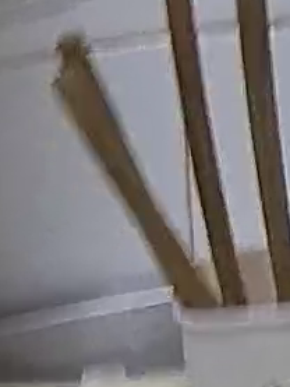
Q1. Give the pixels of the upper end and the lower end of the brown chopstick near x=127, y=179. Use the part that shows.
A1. x=55, y=42 and x=204, y=314

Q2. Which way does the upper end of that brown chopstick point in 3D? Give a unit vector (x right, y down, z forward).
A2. [-0.45, -0.75, -0.48]

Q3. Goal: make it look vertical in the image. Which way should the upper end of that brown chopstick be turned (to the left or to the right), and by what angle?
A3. Turn it to the right by 29 degrees.

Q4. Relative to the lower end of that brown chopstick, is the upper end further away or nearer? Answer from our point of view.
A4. Nearer.

